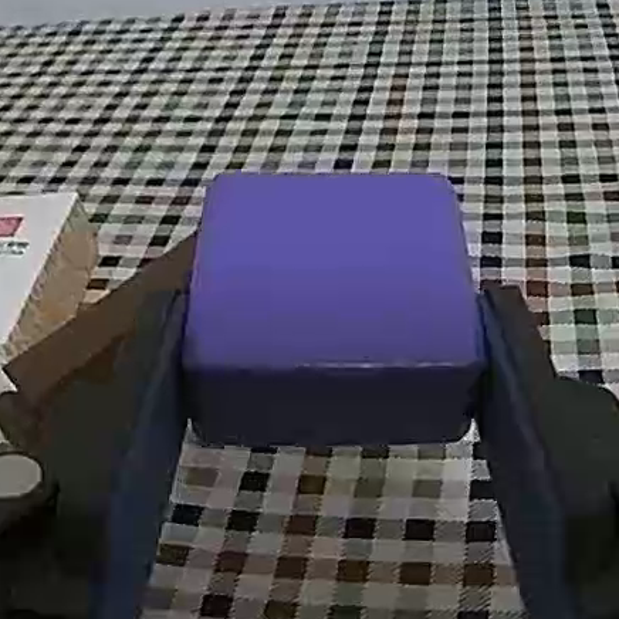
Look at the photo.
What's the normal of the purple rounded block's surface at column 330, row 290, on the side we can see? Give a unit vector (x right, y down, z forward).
(-0.03, -0.59, -0.81)
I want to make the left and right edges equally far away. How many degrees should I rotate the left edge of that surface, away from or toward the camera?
turn it toward the camera by 1 degree
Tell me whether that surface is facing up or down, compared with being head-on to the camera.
up
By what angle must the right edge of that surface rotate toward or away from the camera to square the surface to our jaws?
turn it away from the camera by 2 degrees
